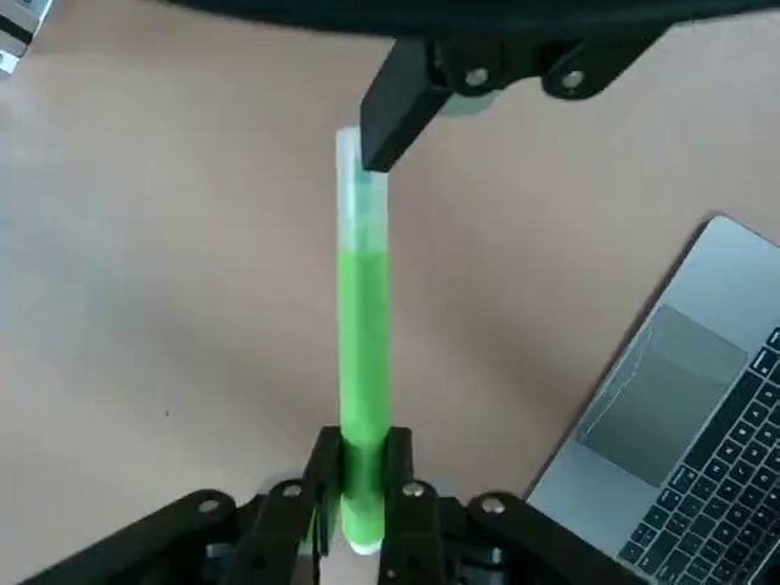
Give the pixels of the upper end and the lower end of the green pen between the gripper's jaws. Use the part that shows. (363,128) and (363,554)
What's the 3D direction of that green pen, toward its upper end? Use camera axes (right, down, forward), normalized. (0.01, -1.00, -0.10)
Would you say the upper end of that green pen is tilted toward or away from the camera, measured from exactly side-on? Toward the camera.
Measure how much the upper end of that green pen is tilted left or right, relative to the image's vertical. 0 degrees.
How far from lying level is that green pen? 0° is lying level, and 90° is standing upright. 2 degrees.
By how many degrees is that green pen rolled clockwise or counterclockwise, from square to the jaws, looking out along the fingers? 1 degree clockwise.
